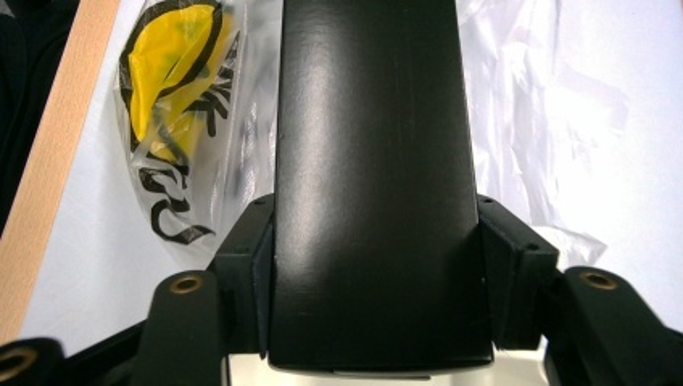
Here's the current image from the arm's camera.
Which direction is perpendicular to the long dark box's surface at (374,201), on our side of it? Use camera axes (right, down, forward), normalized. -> x=0.00, y=-0.24, z=-0.97
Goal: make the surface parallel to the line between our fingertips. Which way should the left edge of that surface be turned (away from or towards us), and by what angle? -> 0°.
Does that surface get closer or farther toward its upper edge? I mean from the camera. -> Farther.
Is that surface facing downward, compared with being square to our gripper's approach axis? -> No.
